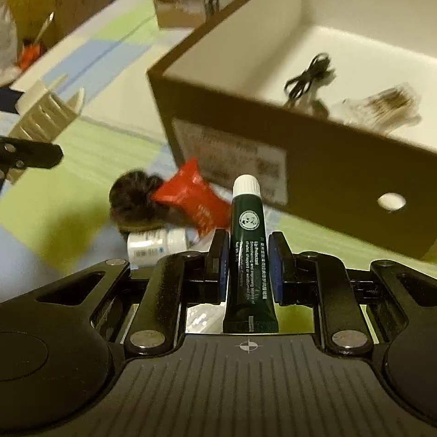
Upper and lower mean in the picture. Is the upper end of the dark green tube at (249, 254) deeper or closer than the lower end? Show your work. Ends: upper (246, 174); lower (252, 334)
Axis, lower to upper (right, down, forward): (0.04, -0.67, 0.74)
Result: deeper
